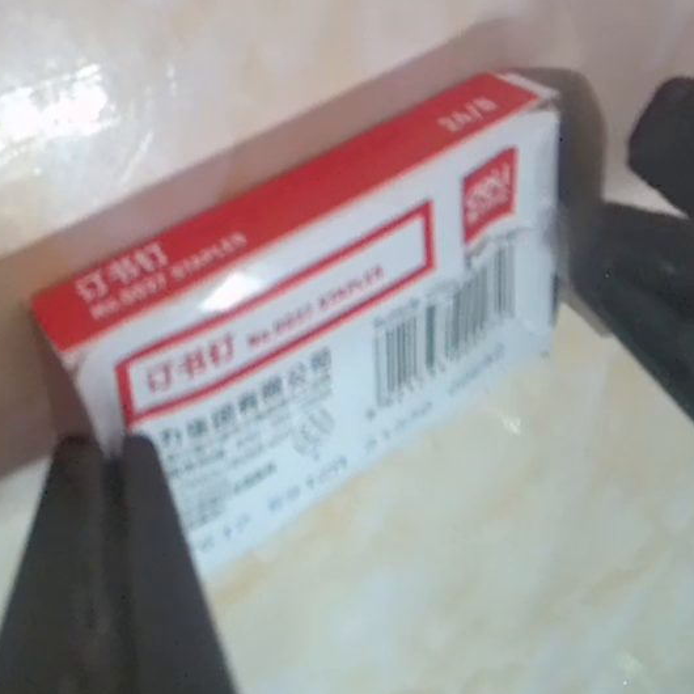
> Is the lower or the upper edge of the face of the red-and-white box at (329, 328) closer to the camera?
upper
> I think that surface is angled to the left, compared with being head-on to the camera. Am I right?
no
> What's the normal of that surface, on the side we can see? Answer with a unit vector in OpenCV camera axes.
x=0.64, y=0.49, z=-0.59
